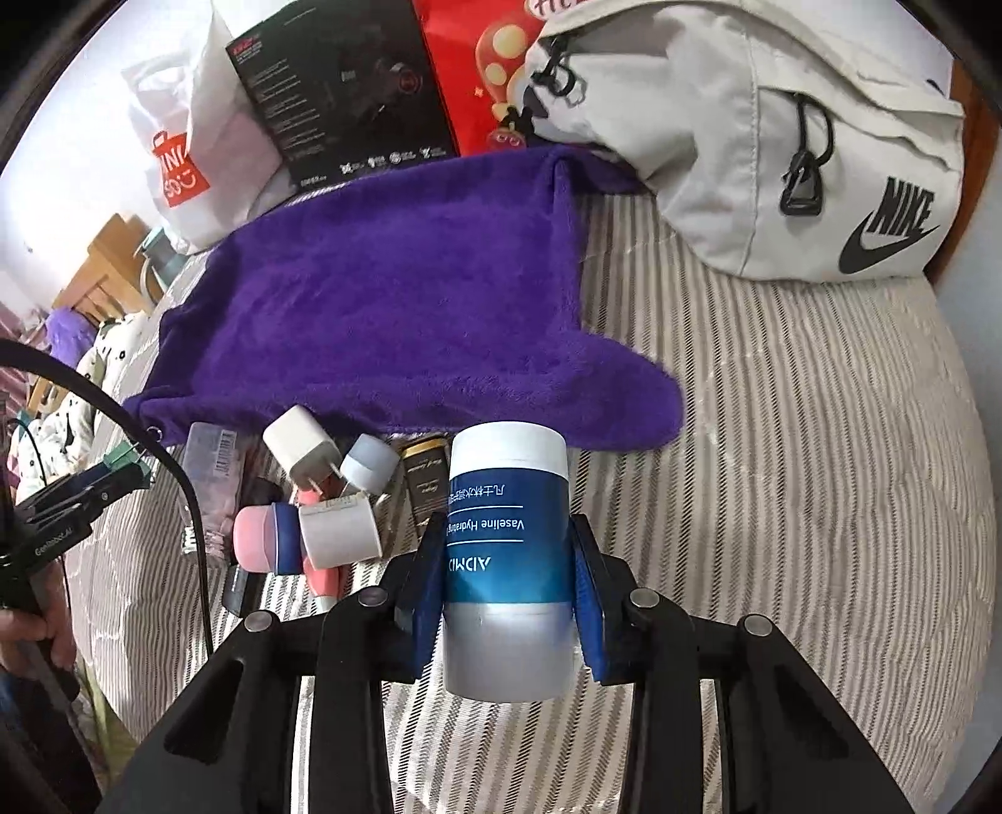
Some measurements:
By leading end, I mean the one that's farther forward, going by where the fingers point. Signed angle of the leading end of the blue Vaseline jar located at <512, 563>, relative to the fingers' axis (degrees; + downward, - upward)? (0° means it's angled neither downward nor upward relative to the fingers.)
-54
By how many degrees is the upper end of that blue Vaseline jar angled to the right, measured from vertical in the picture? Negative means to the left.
1
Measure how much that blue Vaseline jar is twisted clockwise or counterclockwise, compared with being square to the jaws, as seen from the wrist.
1° clockwise.
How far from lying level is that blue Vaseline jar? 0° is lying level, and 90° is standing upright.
3°.
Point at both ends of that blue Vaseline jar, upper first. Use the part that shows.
<514, 422> and <510, 702>
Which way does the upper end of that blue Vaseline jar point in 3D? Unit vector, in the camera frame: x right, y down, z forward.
x=0.02, y=-0.91, z=0.41
